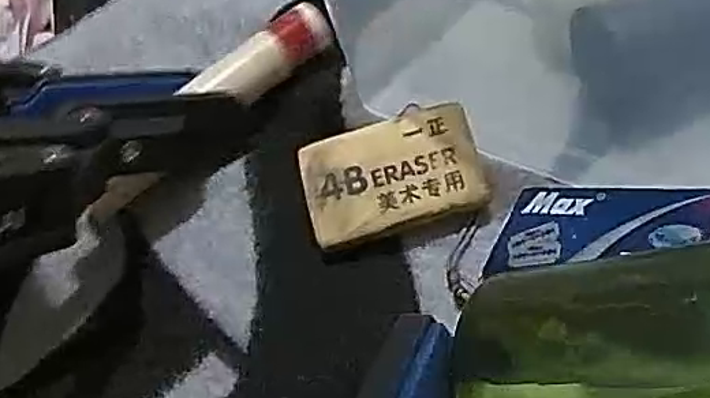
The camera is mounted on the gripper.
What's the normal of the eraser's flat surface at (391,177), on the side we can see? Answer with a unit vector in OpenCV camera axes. [-0.22, -0.29, -0.93]
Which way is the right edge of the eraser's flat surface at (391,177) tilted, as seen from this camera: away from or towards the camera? towards the camera
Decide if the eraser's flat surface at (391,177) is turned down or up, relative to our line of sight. up
